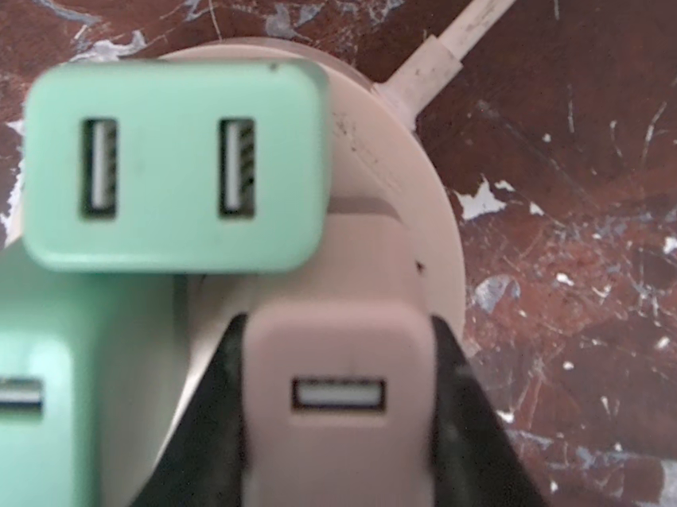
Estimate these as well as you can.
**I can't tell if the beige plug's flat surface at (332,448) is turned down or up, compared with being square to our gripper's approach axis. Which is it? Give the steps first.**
Normal (right, down, forward): x=0.01, y=0.40, z=-0.92
Fingers: x=-0.02, y=-0.74, z=0.67
Result: up

